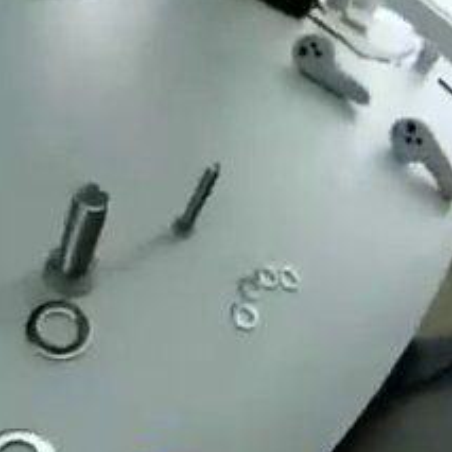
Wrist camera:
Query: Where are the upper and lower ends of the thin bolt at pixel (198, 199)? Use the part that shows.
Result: (217, 163) and (178, 235)
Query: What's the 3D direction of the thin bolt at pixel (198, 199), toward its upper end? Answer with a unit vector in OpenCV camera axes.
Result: (0.41, -0.62, -0.67)
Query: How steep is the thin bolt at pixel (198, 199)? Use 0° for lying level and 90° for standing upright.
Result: 88 degrees.
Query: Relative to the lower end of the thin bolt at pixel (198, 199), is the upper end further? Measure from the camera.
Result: No.
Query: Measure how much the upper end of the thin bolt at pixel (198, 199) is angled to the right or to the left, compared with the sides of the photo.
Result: To the right by 28 degrees.
